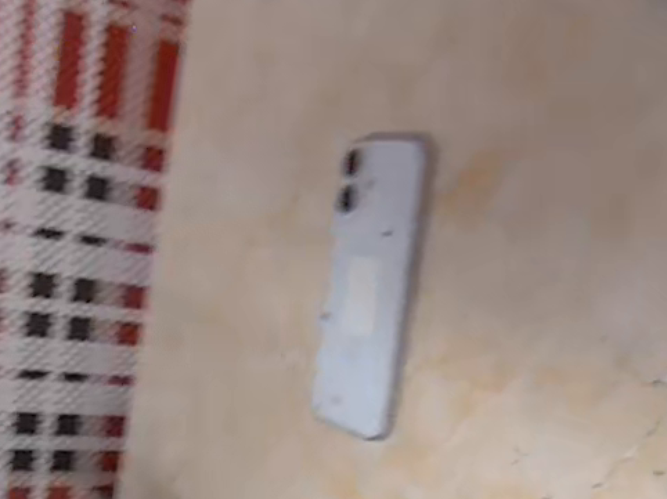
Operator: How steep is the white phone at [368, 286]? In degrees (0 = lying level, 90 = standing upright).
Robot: 1 degree
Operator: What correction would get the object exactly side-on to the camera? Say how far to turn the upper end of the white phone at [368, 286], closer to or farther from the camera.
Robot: Turn it farther from the camera by 3 degrees
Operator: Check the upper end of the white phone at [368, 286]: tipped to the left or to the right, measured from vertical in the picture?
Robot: Right
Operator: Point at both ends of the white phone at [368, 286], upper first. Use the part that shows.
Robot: [392, 131] and [346, 435]
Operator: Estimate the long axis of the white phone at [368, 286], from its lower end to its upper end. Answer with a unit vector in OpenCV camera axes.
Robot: [0.16, -0.99, -0.01]
